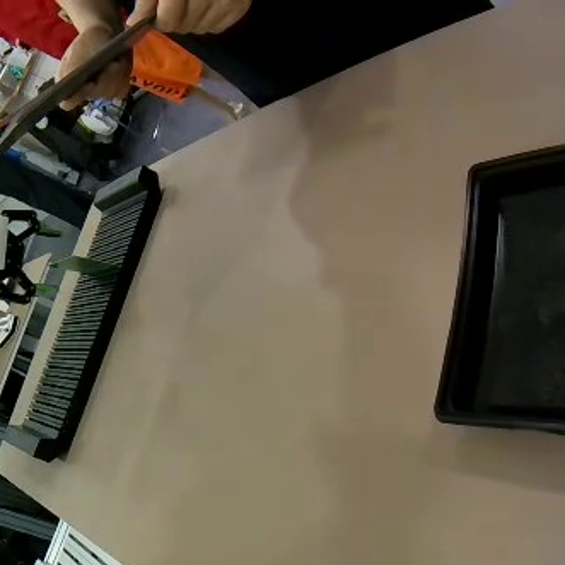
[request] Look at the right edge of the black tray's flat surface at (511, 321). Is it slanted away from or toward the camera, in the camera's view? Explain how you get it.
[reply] Normal (right, down, forward): [-0.73, -0.43, -0.53]
Result: Toward
